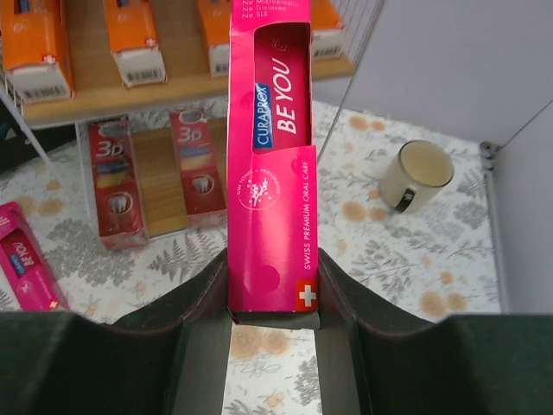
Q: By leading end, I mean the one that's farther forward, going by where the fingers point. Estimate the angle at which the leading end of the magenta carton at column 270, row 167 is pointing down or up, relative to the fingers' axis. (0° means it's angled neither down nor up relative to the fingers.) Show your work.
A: Ends: upper column 268, row 0; lower column 271, row 318
Axis, lower to upper (right, down, forward): x=-0.02, y=-0.95, z=0.32
Fingers: x=0.01, y=-0.76, z=0.65
Result: Up by 22°.
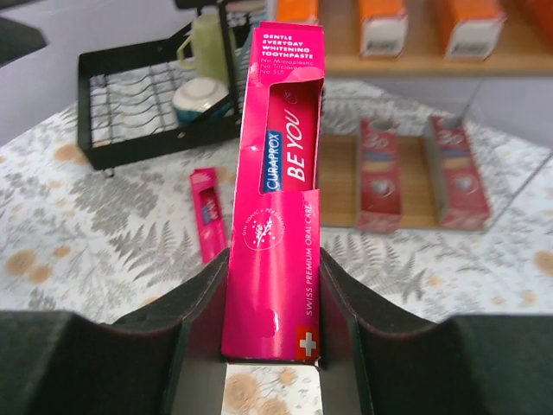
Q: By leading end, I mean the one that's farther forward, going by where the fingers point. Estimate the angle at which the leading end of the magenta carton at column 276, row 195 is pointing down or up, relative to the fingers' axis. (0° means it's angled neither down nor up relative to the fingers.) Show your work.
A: Ends: upper column 282, row 23; lower column 270, row 360
Axis, lower to upper (right, down, forward): x=0.03, y=-0.89, z=0.46
Fingers: x=0.01, y=-0.76, z=0.65
Result: Up by 13°.
